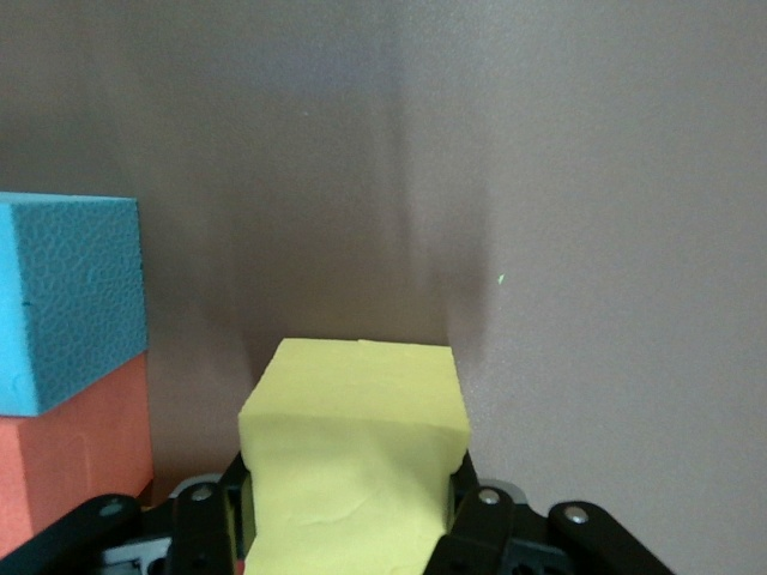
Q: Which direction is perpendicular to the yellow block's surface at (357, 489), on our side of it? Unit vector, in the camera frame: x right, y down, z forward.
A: (0.01, 0.19, -0.98)
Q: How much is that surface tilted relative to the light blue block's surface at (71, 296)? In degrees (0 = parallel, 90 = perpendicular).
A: 88 degrees.
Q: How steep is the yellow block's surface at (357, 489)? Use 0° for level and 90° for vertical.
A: 3 degrees.
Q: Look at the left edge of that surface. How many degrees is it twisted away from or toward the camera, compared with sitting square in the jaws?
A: Toward by 1 degree.
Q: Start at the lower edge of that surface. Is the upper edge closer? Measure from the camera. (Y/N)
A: Y
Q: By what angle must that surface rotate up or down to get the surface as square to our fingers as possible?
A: Turn it up by 7 degrees.
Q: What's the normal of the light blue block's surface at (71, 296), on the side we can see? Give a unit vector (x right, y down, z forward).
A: (1.00, 0.04, -0.02)
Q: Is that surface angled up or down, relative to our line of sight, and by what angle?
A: Down by 4 degrees.
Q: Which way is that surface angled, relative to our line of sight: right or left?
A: Right.
